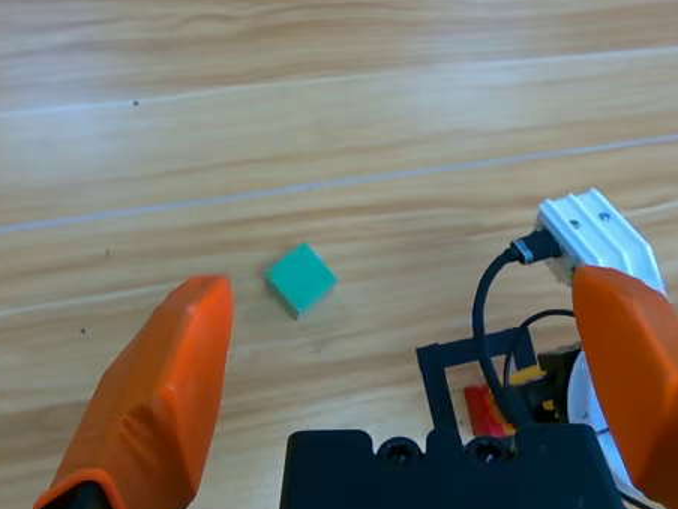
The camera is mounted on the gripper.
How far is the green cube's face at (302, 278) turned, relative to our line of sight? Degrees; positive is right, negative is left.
3

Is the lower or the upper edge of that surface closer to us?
lower

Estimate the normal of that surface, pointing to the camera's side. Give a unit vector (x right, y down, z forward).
(0.11, -0.27, -0.96)

